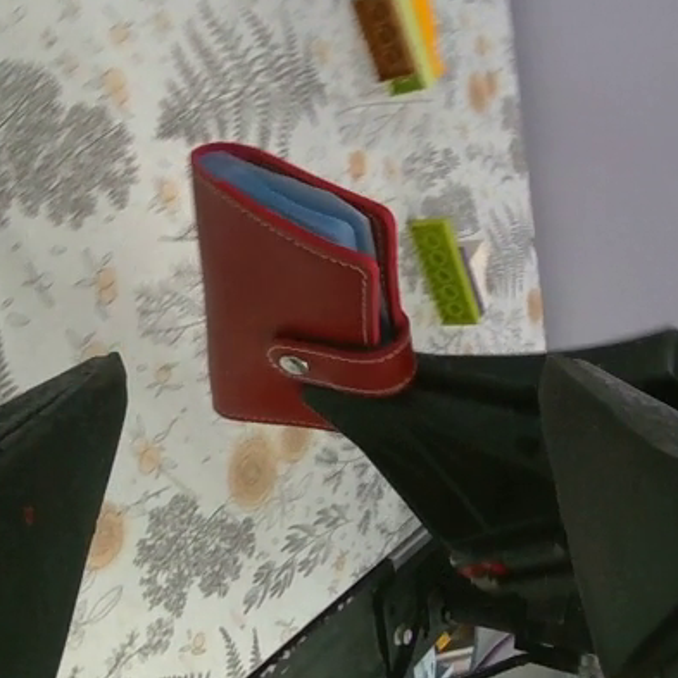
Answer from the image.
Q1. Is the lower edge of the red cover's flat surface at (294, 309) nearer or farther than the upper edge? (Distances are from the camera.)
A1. farther

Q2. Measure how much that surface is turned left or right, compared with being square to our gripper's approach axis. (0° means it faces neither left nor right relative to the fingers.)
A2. 27 degrees left

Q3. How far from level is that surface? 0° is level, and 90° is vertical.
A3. 89 degrees

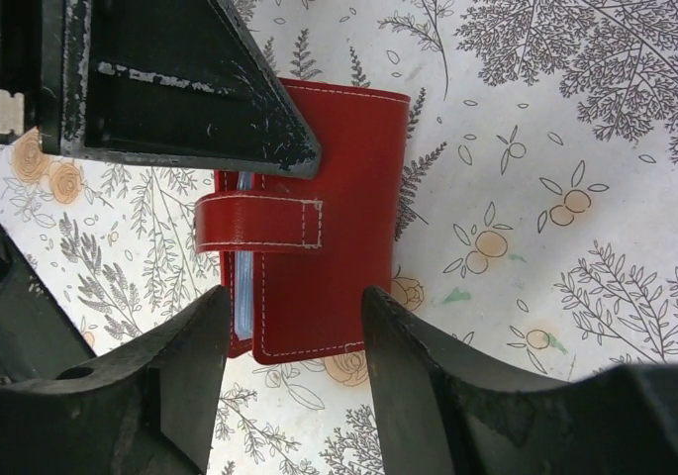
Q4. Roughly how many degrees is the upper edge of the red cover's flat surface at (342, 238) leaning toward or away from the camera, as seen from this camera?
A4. 6 degrees toward

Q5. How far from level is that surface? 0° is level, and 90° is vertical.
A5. 44 degrees

